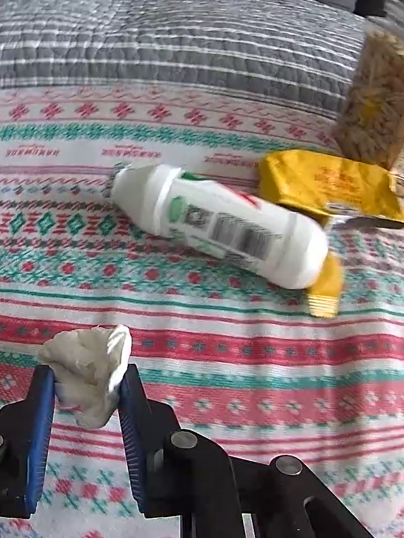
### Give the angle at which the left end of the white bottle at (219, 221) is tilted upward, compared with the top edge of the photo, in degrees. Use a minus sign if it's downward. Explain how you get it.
Ends: left (113, 182); right (321, 268)
Result: 23

